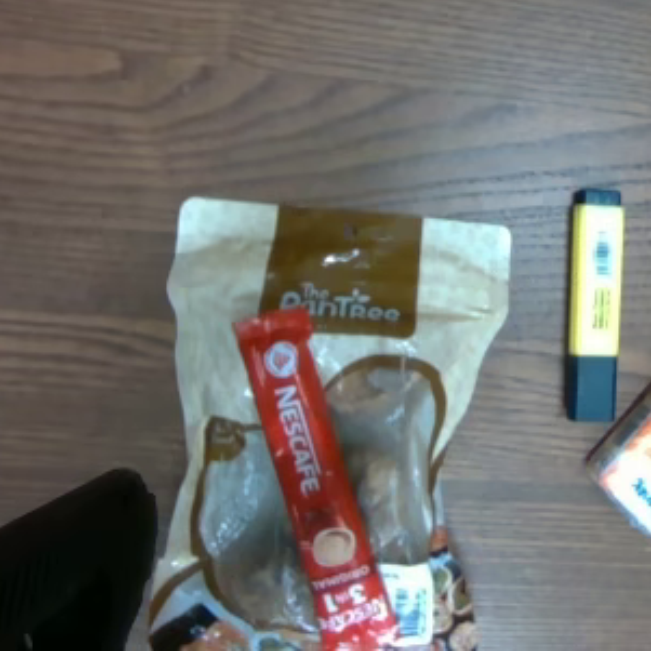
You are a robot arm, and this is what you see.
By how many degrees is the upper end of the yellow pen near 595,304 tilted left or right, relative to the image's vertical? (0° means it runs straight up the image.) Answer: right by 2 deg
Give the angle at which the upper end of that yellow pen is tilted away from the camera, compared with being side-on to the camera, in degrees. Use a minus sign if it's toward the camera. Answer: -2
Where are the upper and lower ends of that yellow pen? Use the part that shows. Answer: 599,189 and 590,421
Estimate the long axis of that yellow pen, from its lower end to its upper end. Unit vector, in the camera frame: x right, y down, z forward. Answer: [0.04, -1.00, -0.07]
